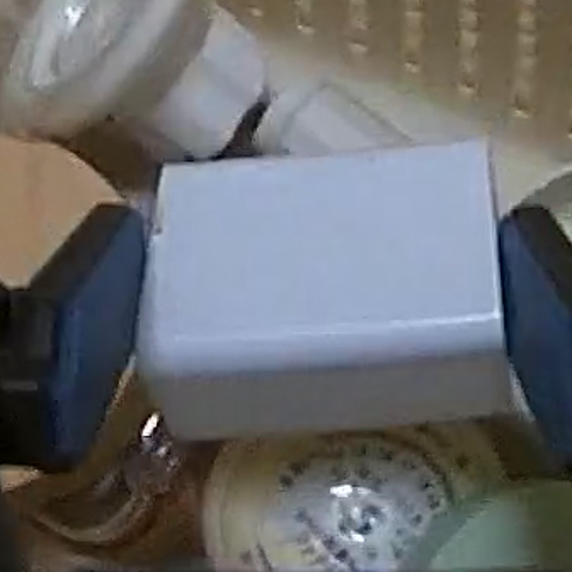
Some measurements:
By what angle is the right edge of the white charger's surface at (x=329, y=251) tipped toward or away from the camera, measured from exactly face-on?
3 deg toward the camera.
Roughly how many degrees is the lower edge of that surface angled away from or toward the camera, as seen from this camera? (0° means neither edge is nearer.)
31 deg toward the camera.
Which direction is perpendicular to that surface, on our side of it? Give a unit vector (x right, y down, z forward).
x=-0.07, y=-0.50, z=-0.87
